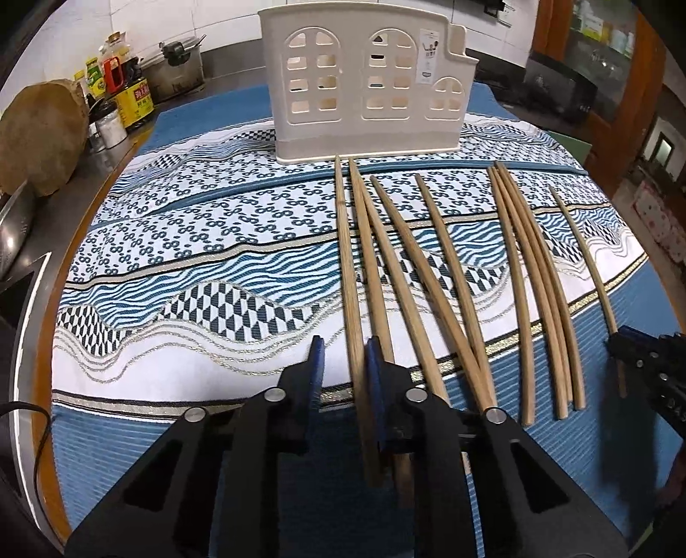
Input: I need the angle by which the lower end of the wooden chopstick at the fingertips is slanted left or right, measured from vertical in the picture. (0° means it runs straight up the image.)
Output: 6° right
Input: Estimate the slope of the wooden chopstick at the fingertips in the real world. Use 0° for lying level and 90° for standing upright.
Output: 0°
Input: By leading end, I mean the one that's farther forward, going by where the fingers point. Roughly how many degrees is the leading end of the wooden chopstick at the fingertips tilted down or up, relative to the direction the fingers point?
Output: 41° up
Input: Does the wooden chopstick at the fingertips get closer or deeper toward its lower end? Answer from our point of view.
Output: closer
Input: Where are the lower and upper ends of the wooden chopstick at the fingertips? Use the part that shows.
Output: (371, 486) and (335, 156)
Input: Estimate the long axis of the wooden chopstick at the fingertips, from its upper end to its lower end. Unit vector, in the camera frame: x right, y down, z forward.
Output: [0.08, 0.83, -0.55]
